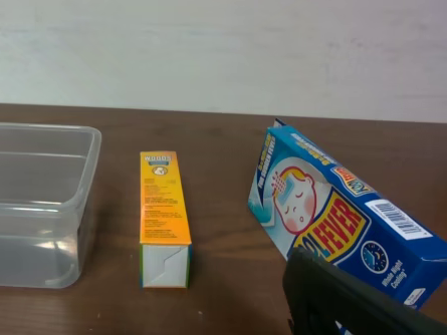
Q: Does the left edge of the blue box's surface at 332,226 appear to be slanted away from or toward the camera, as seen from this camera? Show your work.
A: Normal (right, down, forward): (-0.90, 0.03, -0.43)
Result: away from the camera
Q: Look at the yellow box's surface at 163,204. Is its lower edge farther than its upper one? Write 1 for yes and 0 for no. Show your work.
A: Normal (right, down, forward): (0.14, -0.84, -0.53)
Result: 0
